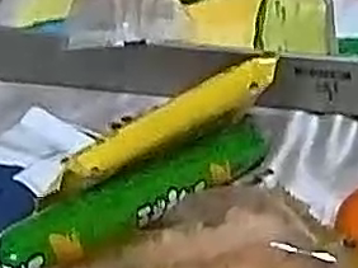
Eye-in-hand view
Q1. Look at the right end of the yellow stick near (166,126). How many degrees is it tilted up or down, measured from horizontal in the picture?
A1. 27° up

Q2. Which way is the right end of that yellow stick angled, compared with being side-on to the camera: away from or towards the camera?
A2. away

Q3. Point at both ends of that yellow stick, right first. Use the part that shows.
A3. (281,68) and (53,183)

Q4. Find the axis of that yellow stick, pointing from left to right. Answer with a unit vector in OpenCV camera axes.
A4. x=0.86, y=-0.44, z=0.28

